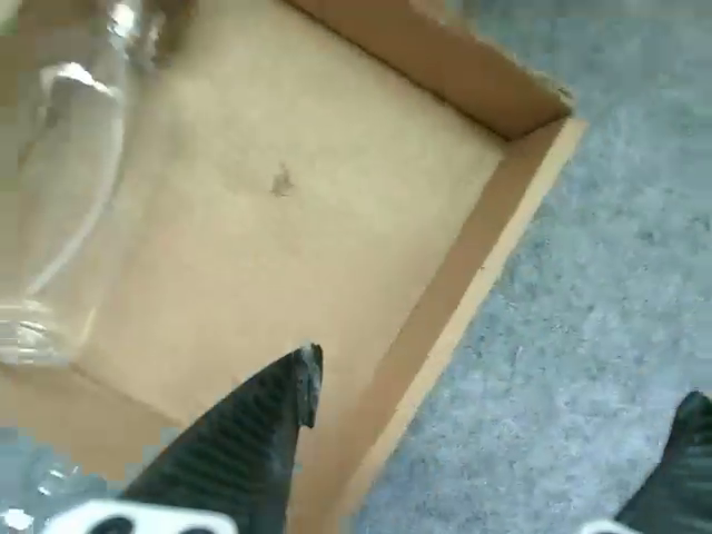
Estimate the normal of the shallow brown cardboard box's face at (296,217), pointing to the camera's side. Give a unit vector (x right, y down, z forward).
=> [-0.06, 0.07, -1.00]
